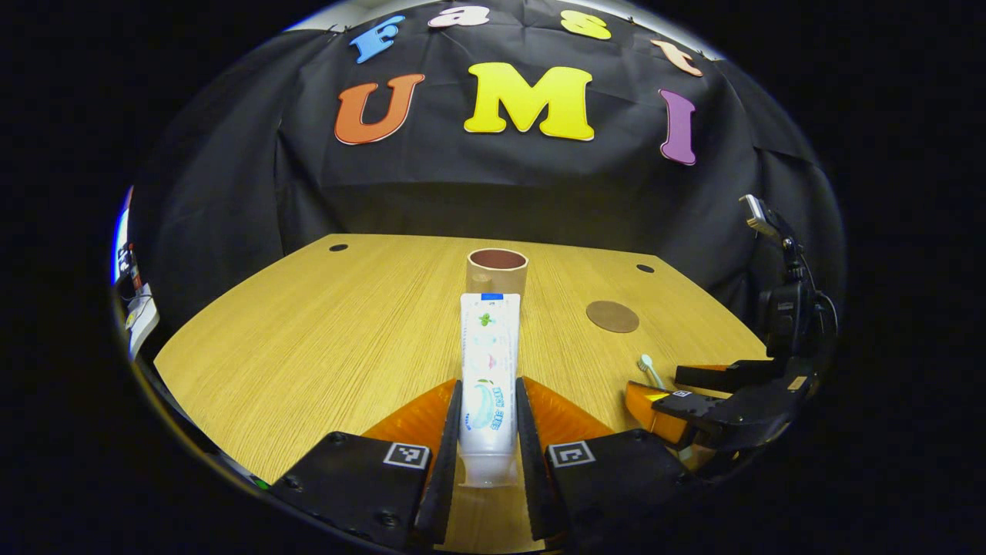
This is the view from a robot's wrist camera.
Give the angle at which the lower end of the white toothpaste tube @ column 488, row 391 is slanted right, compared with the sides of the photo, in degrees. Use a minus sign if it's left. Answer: -2
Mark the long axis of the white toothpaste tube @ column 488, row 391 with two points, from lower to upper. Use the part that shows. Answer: column 484, row 487 and column 491, row 293
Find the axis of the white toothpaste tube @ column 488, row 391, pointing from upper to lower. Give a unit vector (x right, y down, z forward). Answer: [-0.02, 0.84, -0.54]
